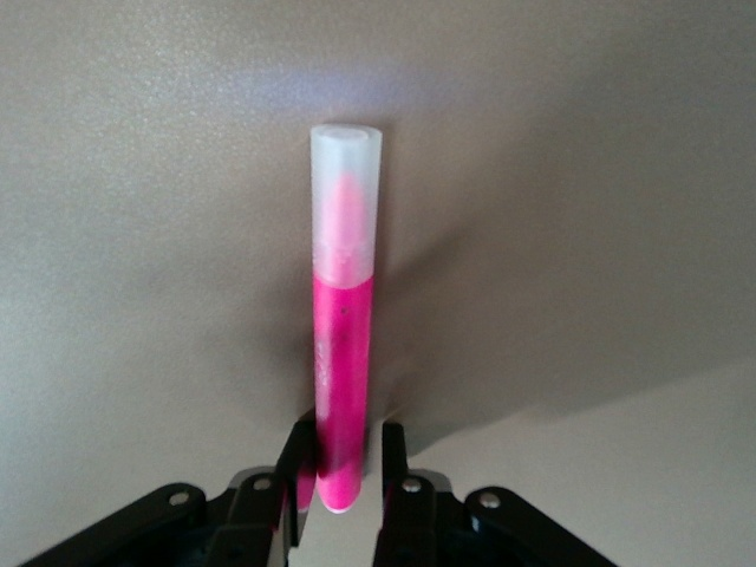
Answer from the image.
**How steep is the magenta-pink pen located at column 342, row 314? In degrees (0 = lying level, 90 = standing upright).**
3°.

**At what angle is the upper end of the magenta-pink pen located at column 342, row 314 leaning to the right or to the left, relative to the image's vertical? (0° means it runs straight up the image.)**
1° right.

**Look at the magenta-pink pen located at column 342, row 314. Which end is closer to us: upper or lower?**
Upper.

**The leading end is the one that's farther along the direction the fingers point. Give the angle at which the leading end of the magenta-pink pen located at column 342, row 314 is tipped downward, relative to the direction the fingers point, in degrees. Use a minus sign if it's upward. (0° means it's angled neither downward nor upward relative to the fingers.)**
69

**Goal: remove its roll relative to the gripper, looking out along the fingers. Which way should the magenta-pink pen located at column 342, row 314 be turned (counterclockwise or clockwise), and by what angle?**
Turn it 4° CCW.

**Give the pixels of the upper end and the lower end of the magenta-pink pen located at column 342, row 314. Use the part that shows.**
column 345, row 125 and column 338, row 512

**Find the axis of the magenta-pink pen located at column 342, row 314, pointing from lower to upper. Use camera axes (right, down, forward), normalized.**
x=0.05, y=-0.88, z=-0.46

